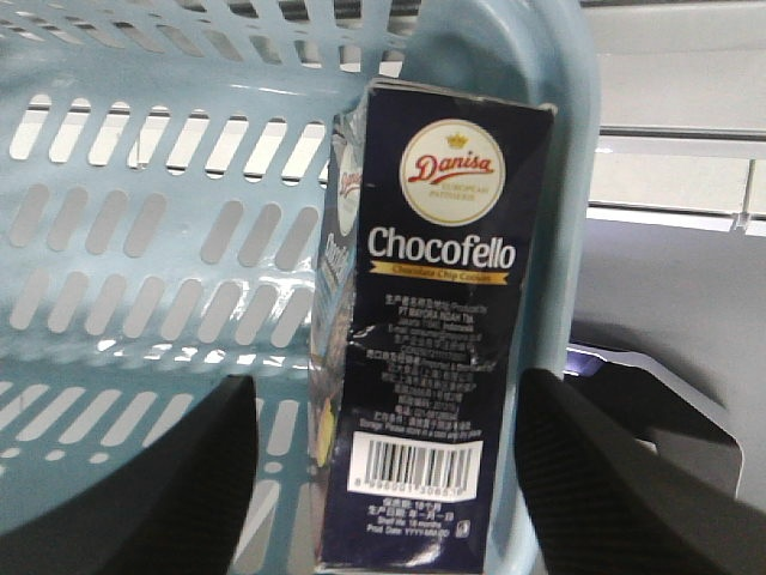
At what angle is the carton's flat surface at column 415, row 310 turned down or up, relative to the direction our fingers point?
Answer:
14° up
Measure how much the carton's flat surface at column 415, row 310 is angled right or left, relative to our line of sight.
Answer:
9° right
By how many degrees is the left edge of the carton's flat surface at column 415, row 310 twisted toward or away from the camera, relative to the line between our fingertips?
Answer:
5° toward
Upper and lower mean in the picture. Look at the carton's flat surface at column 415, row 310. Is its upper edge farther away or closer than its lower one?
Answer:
closer
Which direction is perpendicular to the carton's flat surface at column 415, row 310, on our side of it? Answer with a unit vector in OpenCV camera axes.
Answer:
[0.09, 0.16, -0.98]
